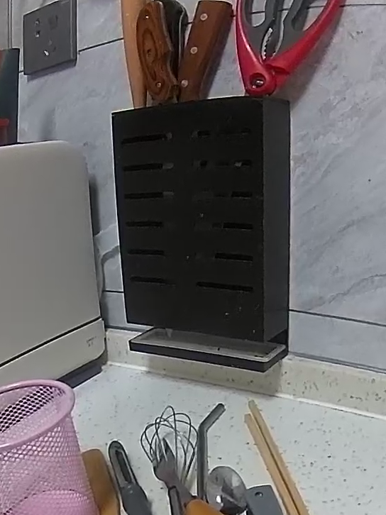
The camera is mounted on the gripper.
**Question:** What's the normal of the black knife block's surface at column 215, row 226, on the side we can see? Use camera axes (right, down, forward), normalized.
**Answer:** [-0.54, 0.18, -0.82]

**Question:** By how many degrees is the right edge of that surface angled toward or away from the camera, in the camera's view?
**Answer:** toward by 31°

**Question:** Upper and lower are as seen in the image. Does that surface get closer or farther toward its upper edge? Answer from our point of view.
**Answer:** closer

